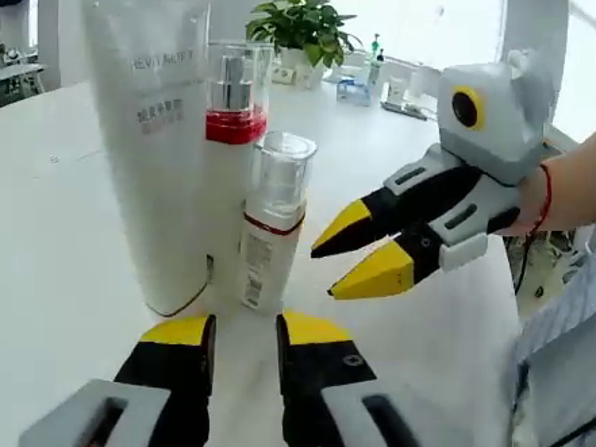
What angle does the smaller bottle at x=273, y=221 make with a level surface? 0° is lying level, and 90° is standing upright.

86°.

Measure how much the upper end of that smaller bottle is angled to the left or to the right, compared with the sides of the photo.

10° right.

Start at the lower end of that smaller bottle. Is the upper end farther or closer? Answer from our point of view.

Closer.

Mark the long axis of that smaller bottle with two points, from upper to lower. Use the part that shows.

x=288, y=132 and x=255, y=310

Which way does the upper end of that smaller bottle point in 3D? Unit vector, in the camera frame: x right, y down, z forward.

(0.19, -0.82, -0.54)

